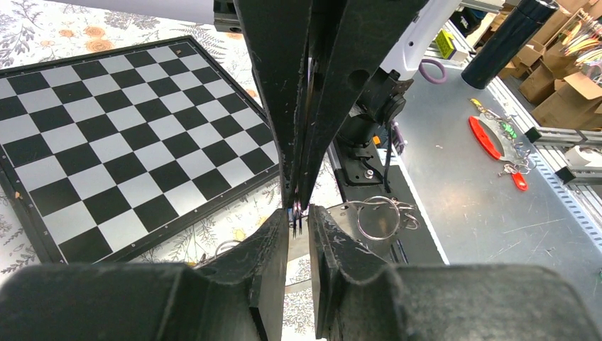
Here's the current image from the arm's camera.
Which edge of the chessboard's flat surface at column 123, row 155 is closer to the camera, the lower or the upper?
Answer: The lower edge
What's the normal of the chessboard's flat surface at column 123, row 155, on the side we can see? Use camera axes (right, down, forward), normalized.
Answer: x=0.27, y=-0.58, z=-0.77
